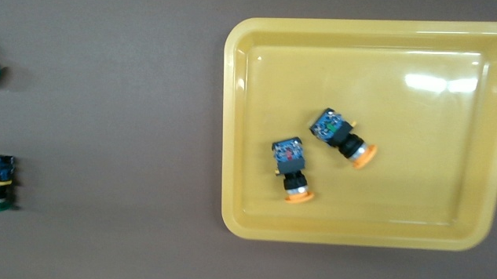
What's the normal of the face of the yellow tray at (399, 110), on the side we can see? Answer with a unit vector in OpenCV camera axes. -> (-0.07, 0.09, -0.99)
